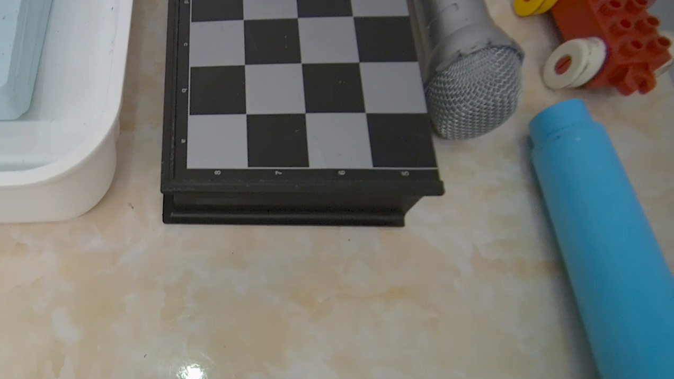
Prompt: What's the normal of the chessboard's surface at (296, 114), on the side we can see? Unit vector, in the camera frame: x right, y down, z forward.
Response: x=0.34, y=-0.52, z=-0.78

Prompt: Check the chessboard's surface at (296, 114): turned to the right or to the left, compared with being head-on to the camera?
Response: right

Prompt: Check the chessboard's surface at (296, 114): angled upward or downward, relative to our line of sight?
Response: up

